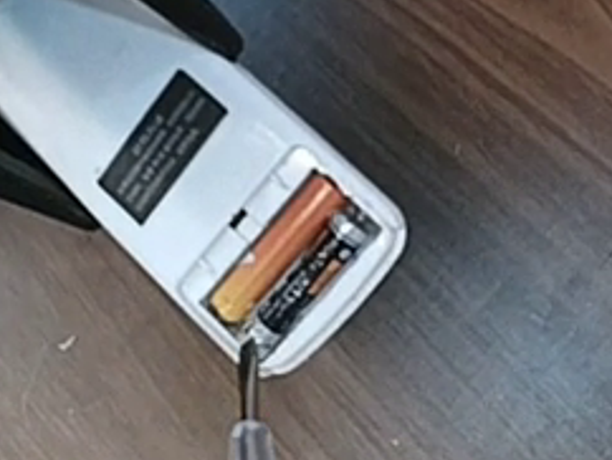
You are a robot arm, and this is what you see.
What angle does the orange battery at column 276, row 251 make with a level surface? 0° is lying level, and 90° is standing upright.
18 deg
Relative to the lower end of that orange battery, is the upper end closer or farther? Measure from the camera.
Closer
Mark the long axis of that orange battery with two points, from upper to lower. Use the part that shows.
column 333, row 183 and column 219, row 318
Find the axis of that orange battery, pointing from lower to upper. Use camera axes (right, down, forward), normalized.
[0.63, -0.74, -0.24]
